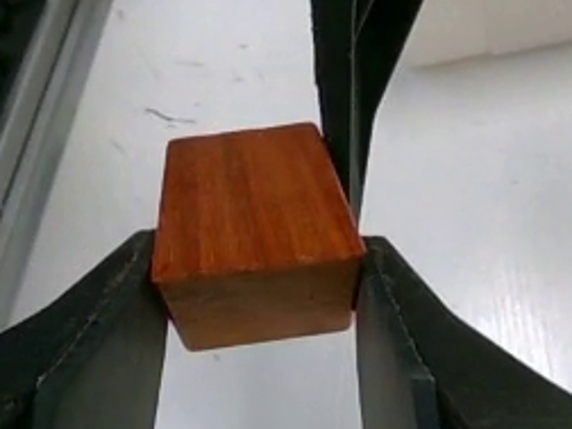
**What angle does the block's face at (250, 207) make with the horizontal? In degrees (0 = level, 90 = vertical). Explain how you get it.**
Normal (right, down, forward): (-0.09, -0.85, -0.51)
Up: (-0.22, -0.57, -0.79)
Result: 24°

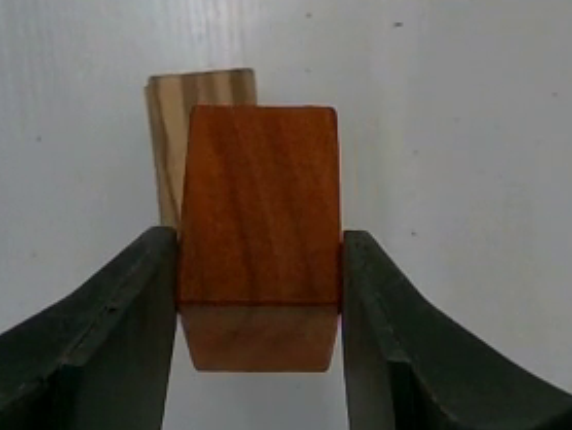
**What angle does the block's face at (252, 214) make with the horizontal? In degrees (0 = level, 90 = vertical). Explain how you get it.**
Normal (right, down, forward): (0.07, -0.42, -0.91)
Up: (0.05, 0.09, -0.99)
Result: 30°

